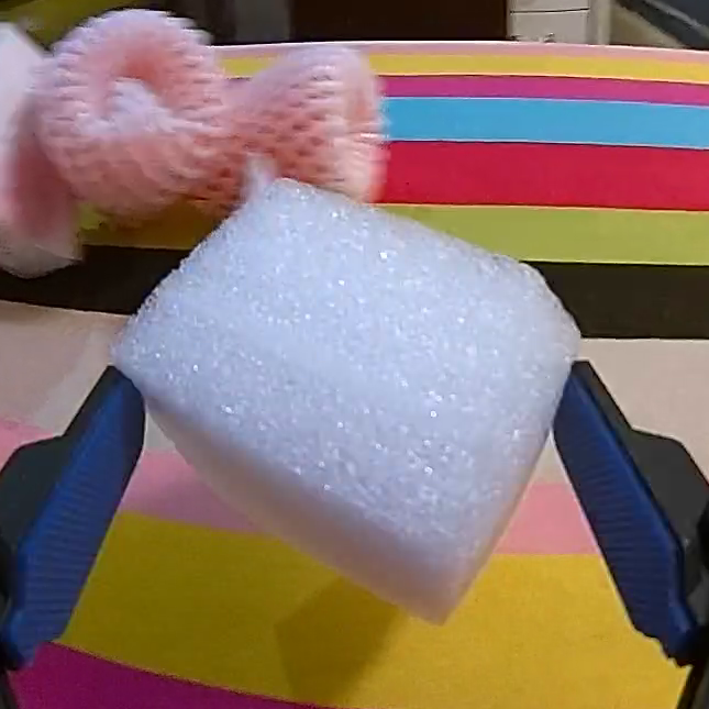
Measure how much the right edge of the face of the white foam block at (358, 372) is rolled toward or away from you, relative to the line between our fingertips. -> 4 degrees toward
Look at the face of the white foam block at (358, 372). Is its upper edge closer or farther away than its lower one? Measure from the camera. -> farther away
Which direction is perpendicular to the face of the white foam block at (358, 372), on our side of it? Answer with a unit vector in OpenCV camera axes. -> (-0.06, -0.50, -0.87)
